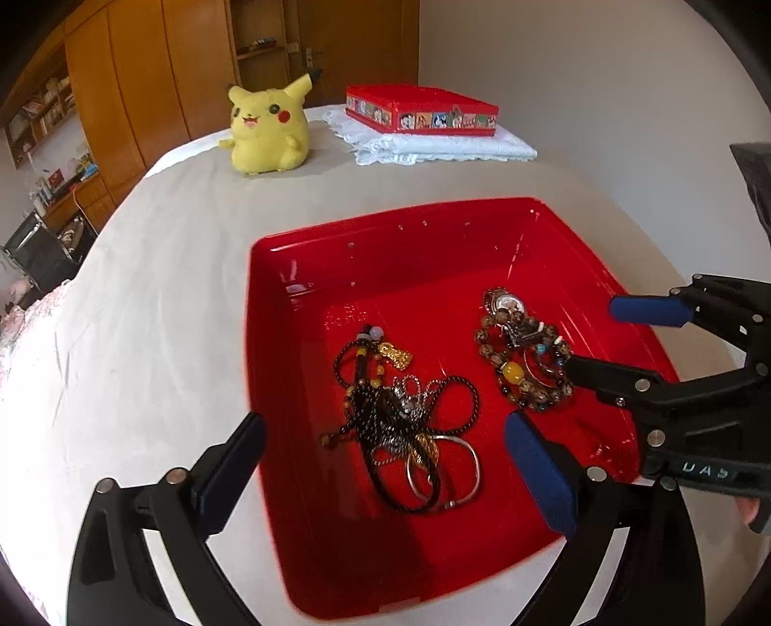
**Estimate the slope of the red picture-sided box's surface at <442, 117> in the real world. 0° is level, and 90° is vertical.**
86°

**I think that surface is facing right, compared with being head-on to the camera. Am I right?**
yes

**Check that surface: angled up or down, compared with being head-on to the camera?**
down

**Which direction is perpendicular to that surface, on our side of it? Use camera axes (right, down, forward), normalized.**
[0.46, 0.66, -0.59]

